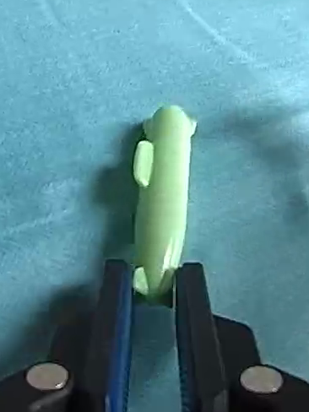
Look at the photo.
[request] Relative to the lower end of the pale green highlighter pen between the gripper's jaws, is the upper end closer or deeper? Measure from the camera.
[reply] deeper
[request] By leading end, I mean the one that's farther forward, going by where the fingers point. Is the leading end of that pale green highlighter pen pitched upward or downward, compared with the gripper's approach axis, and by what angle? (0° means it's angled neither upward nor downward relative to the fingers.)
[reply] 38° upward
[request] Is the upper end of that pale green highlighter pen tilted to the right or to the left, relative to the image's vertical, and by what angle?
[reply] 4° to the right
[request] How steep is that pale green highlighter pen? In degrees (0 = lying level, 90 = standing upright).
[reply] 4°
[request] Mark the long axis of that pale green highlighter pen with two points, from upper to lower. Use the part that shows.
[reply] column 167, row 104 and column 154, row 302
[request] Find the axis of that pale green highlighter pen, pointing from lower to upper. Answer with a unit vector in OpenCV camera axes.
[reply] (0.06, -0.86, 0.50)
